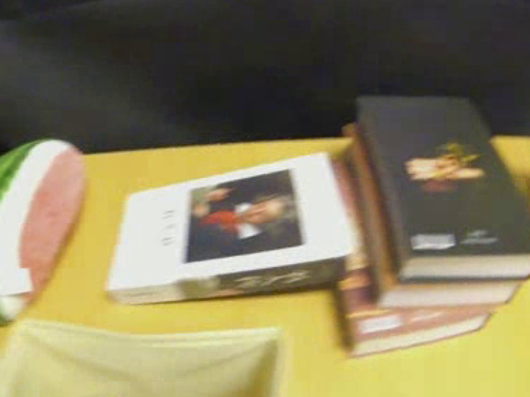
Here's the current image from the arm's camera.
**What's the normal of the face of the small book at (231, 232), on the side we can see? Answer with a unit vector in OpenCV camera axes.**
x=-0.21, y=-0.72, z=-0.66

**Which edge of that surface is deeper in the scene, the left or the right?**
Left.

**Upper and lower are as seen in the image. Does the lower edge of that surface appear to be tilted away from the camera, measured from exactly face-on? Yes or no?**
No.

